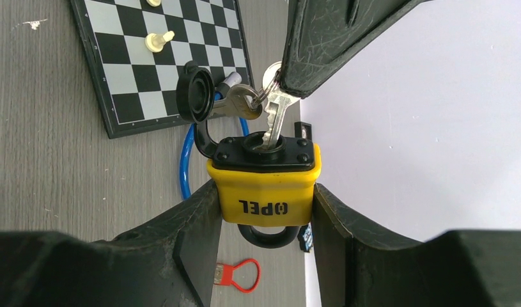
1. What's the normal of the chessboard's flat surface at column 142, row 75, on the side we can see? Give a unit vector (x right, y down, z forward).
x=0.82, y=-0.06, z=-0.57
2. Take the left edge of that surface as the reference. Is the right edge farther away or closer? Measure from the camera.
farther away
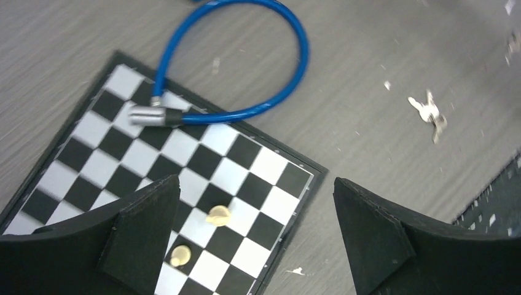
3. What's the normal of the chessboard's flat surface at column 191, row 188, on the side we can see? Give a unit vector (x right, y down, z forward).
x=0.04, y=-0.13, z=-0.99
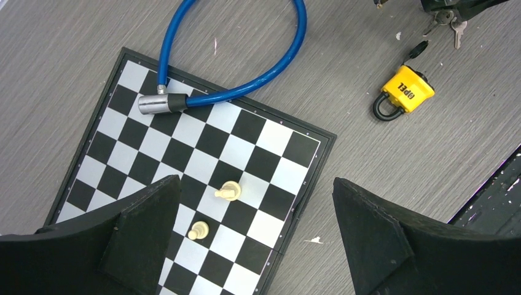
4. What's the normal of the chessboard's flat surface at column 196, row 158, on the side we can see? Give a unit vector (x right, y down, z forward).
x=-0.14, y=-0.07, z=-0.99
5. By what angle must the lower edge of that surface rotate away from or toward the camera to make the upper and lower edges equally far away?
turn it away from the camera by 2 degrees
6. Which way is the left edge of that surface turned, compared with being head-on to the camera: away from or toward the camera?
away from the camera
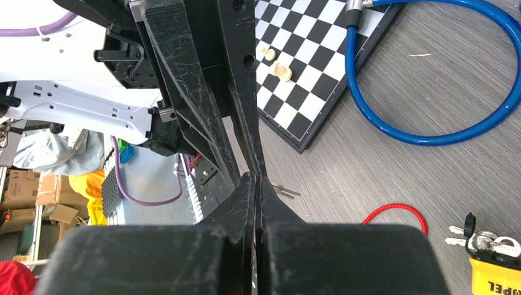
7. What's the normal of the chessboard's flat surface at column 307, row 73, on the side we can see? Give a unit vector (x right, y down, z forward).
x=-0.67, y=-0.19, z=-0.72
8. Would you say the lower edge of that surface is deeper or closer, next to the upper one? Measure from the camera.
closer
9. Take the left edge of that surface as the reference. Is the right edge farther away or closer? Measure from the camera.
closer
